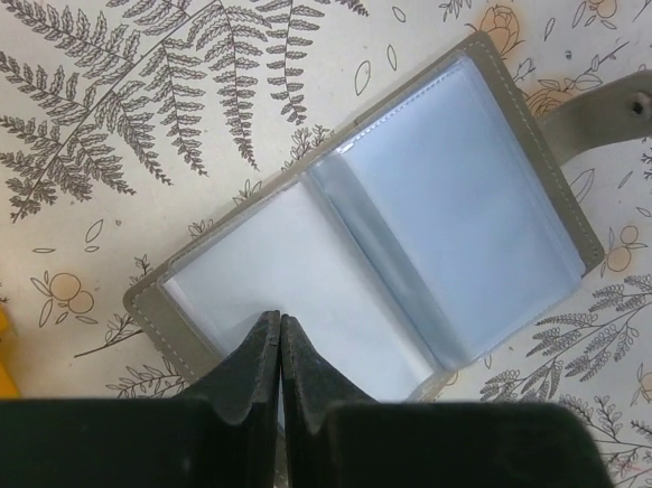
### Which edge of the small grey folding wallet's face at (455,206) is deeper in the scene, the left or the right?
the right edge

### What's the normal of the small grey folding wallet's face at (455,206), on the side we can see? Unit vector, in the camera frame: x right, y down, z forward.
(0.17, 0.05, -0.98)

